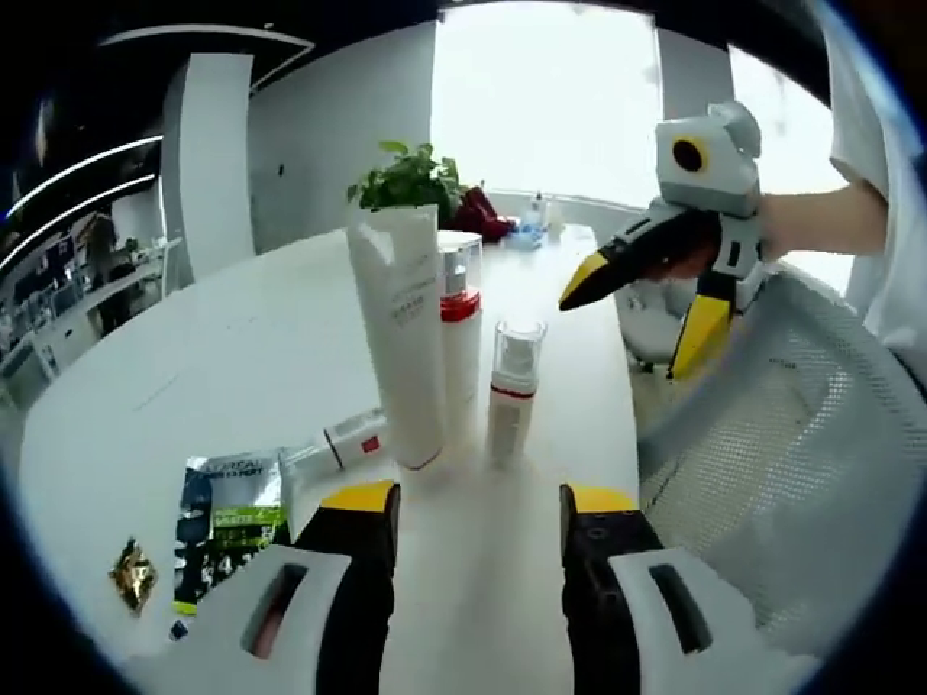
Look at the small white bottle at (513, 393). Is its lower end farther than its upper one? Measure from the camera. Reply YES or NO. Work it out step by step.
Ends: lower (501, 466); upper (522, 319)
Axis, upper to lower (right, down, forward): x=-0.03, y=0.89, z=0.45
Result: YES
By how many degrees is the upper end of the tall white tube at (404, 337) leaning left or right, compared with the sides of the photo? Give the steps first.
Ends: upper (390, 207); lower (426, 466)
Result: 8 deg left.
